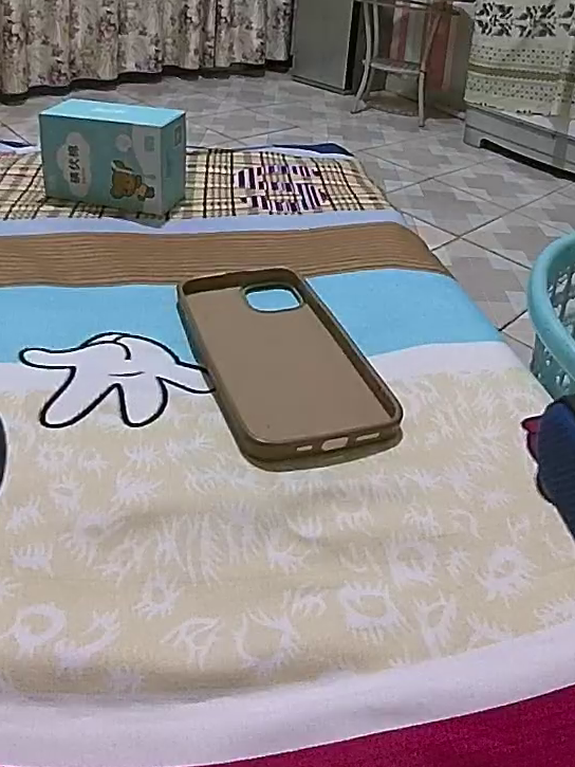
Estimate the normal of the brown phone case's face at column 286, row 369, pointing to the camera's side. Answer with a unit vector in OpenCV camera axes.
(0.08, -0.80, -0.60)

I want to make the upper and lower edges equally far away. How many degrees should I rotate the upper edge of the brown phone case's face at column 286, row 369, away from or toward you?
Turn it toward me by 54°.

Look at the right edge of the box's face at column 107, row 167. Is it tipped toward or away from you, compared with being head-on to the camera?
Toward me.

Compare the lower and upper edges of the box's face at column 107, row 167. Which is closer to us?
The upper edge.

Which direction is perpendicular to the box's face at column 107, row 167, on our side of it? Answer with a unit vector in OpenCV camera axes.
(-0.25, 0.57, -0.78)

